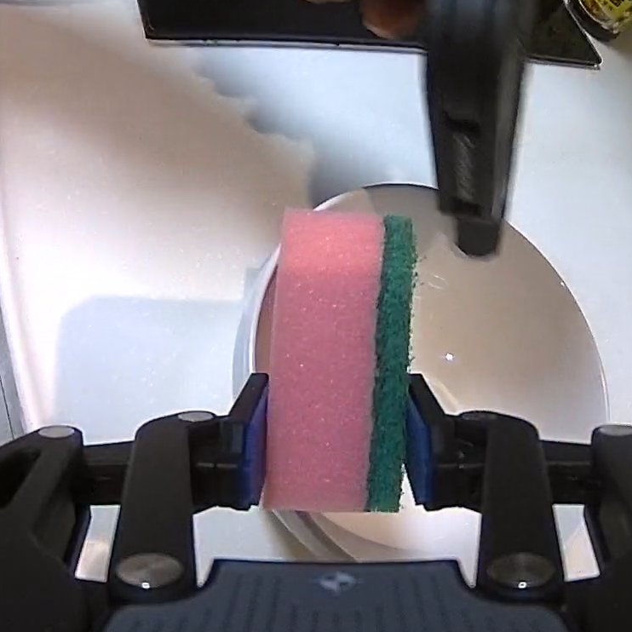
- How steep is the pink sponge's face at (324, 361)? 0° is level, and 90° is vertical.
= 34 degrees
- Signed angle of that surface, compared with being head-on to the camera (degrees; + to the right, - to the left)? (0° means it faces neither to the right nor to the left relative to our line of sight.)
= -5
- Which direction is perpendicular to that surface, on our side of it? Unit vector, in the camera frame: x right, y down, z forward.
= x=-0.10, y=-0.08, z=-0.99
